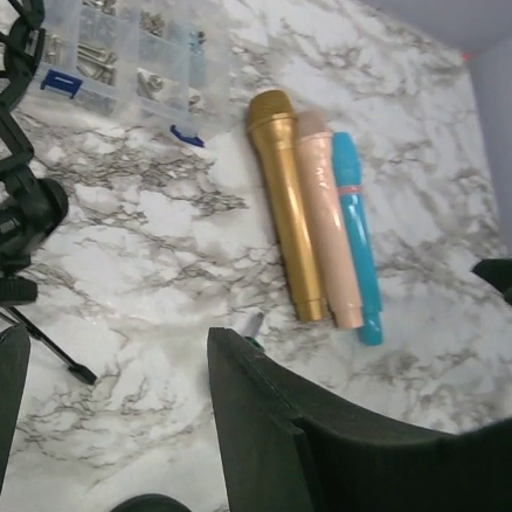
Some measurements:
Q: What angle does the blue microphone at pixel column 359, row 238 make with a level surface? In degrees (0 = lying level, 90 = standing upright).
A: 3 degrees
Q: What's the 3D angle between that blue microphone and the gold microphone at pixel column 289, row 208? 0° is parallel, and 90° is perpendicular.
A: 2 degrees
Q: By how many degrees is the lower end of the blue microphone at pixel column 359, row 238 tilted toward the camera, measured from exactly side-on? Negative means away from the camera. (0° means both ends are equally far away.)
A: 3
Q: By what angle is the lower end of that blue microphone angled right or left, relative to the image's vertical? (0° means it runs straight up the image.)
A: 11 degrees right
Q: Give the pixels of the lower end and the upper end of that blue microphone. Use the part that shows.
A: column 379, row 344 and column 338, row 132
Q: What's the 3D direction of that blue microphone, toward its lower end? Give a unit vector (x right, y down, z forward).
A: (0.18, 0.98, -0.05)
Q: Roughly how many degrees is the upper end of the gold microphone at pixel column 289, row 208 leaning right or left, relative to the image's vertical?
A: 12 degrees left
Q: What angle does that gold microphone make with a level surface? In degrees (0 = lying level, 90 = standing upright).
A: 3 degrees
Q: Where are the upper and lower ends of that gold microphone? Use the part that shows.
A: column 263, row 92 and column 313, row 320
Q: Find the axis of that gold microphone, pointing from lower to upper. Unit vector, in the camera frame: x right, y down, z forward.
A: (-0.21, -0.98, 0.03)
